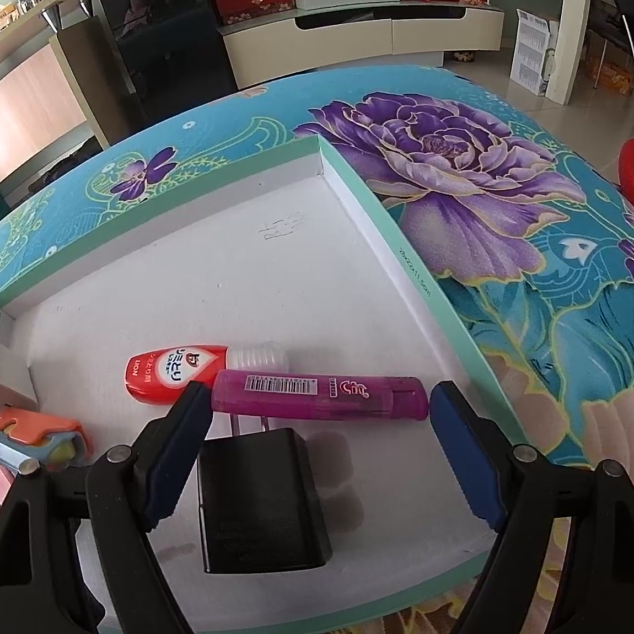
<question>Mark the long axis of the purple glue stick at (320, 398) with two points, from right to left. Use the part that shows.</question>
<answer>(429, 396) and (212, 392)</answer>
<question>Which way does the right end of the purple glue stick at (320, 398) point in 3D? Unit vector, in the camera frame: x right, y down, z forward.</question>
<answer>x=1.00, y=0.04, z=0.07</answer>
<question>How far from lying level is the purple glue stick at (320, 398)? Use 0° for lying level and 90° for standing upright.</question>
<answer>13°</answer>
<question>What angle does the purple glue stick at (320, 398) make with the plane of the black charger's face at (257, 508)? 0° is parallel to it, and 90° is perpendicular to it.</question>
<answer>12°</answer>
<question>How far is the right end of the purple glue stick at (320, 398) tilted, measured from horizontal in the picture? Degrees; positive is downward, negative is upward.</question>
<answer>1</answer>
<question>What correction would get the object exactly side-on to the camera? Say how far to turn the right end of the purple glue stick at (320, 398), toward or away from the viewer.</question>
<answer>Turn it 5° toward the viewer</answer>
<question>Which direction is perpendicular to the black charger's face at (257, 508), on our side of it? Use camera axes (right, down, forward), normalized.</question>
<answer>x=-0.14, y=-0.53, z=-0.84</answer>
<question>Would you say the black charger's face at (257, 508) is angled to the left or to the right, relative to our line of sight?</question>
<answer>Left</answer>
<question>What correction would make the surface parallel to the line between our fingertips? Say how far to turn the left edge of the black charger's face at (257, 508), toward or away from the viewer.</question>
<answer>Turn it 8° toward the viewer</answer>
